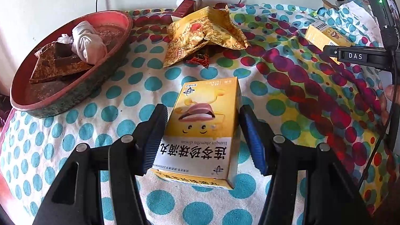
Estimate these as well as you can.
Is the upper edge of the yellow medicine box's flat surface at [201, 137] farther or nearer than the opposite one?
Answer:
Farther
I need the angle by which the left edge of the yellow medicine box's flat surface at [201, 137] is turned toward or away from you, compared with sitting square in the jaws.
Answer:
16° away
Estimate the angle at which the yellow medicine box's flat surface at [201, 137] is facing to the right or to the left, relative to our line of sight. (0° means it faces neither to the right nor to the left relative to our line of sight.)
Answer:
18° left
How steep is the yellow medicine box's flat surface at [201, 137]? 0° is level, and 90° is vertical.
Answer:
14°
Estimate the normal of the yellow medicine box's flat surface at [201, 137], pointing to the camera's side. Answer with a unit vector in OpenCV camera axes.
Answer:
[-0.28, -0.57, -0.77]
